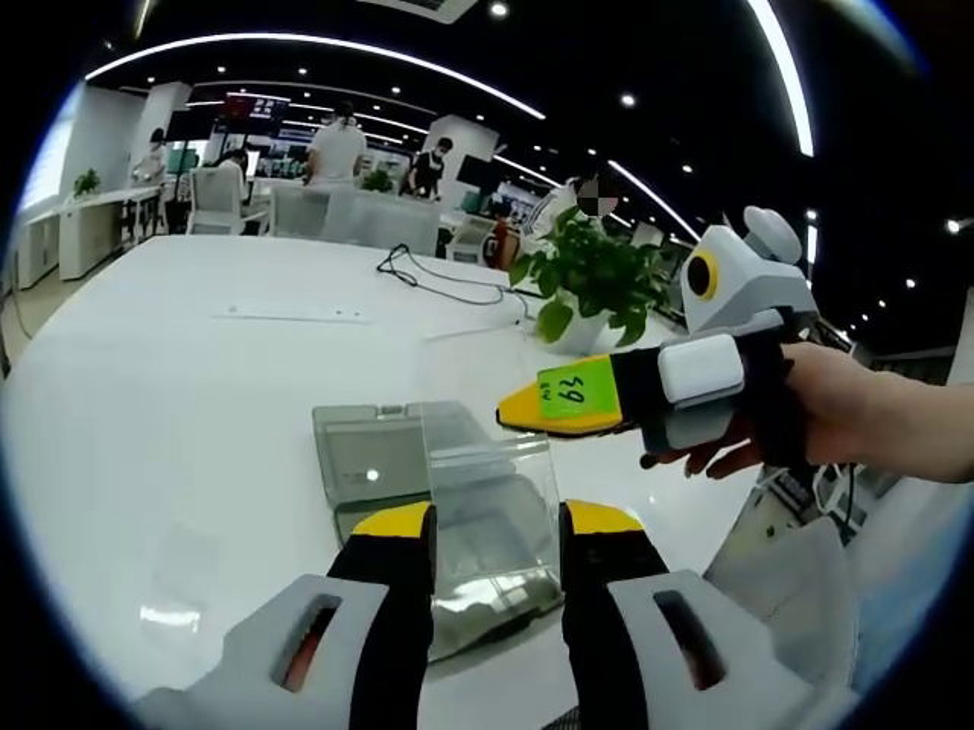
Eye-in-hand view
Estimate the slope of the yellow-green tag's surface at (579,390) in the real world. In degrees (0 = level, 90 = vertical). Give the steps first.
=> Normal (right, down, forward): [-0.35, -0.20, -0.92]
Up: [0.31, -0.84, -0.44]
Result: 62 degrees
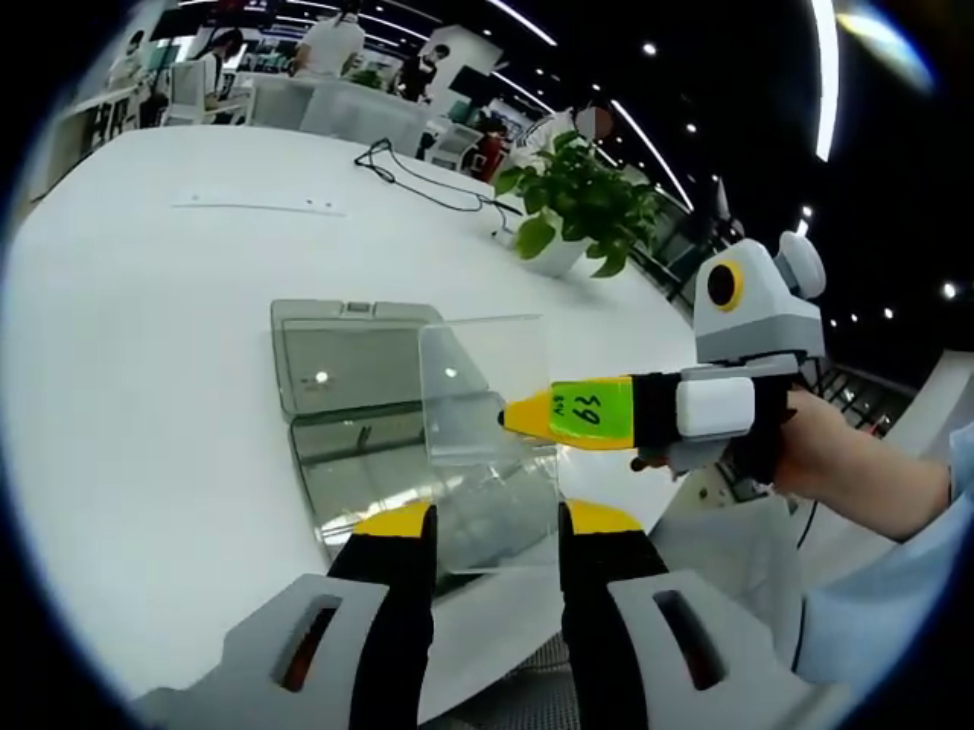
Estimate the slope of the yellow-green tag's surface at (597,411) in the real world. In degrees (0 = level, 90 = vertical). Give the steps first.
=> Normal (right, down, forward): [-0.29, -0.08, -0.95]
Up: [0.48, -0.65, -0.59]
Result: 62 degrees
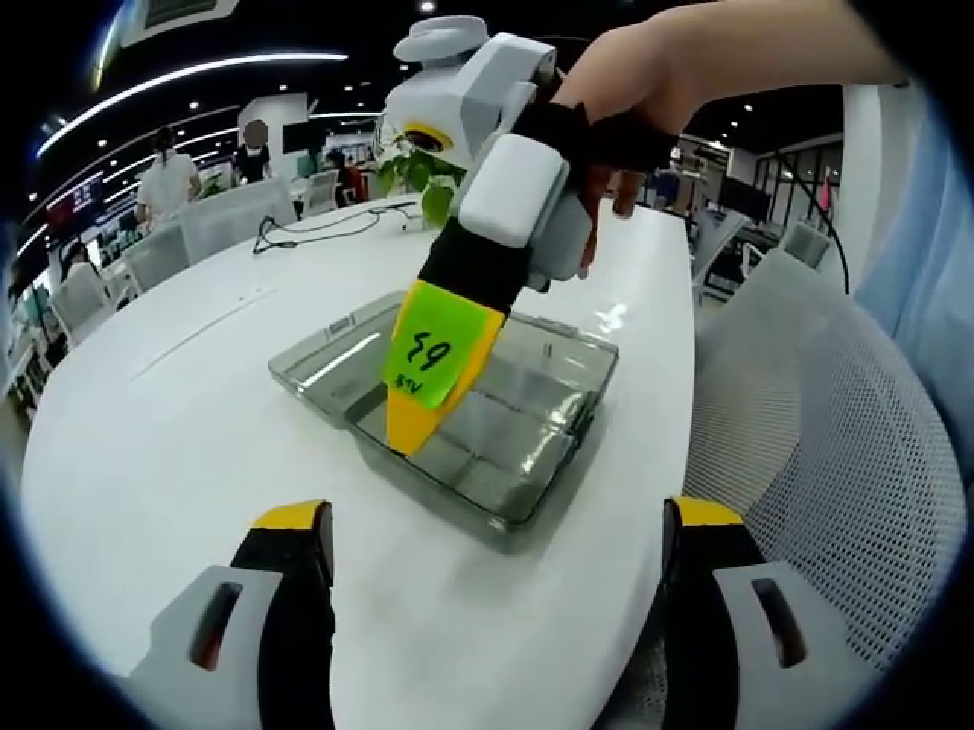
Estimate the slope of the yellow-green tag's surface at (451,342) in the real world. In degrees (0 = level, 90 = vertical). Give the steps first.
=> Normal (right, down, forward): [-0.32, 0.24, -0.92]
Up: [0.04, -0.80, -0.60]
Result: 69 degrees
